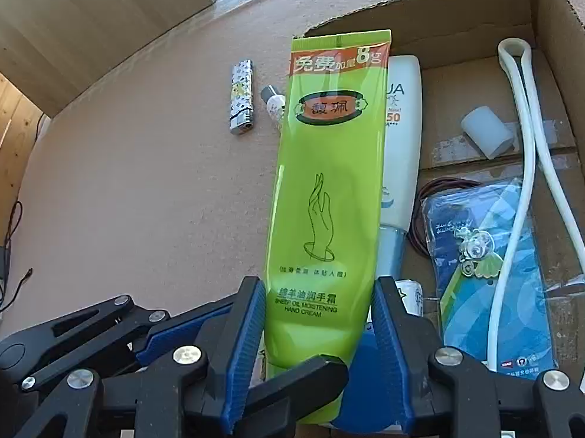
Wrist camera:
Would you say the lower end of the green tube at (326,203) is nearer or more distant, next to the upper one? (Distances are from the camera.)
nearer

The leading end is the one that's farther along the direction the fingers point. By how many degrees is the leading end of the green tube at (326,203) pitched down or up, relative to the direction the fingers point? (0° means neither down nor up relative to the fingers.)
up by 59 deg

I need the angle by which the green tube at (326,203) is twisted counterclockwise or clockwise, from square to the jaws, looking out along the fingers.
clockwise by 6 deg

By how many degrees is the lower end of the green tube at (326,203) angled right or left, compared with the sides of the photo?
left by 5 deg

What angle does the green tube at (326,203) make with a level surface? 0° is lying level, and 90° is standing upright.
5 deg

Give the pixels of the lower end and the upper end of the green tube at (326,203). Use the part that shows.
(310,381) and (339,25)

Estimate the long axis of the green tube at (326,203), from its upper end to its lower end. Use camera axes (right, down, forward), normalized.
(-0.10, 0.98, -0.19)

